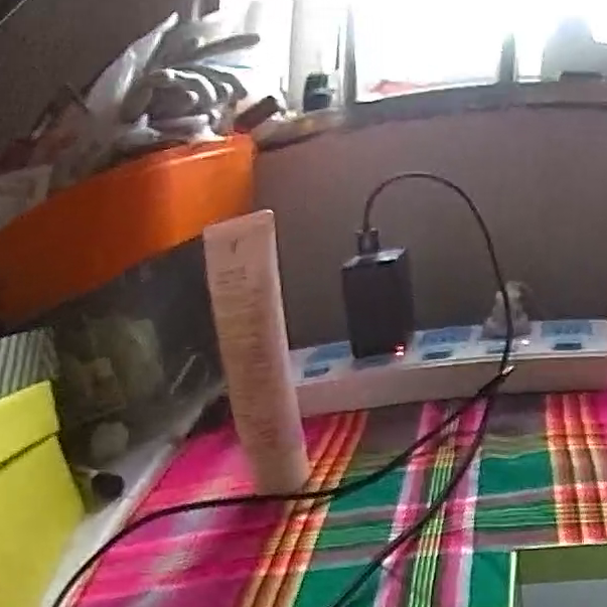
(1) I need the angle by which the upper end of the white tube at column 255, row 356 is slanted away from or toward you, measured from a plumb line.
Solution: away by 5 degrees
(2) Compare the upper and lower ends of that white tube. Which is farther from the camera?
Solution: lower
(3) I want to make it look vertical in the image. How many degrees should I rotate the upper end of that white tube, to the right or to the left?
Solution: turn it right by 10 degrees
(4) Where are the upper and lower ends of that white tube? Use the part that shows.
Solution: column 237, row 216 and column 286, row 494
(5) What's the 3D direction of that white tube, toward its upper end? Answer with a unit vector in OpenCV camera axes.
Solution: (-0.19, -0.97, -0.12)
